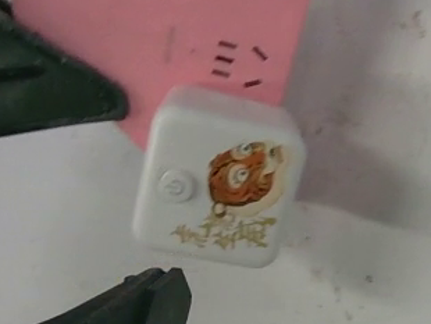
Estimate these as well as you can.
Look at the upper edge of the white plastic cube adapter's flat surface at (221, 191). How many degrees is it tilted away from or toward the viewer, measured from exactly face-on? Toward by 20°.
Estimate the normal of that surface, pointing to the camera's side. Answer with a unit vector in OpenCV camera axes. (-0.09, 0.29, -0.95)
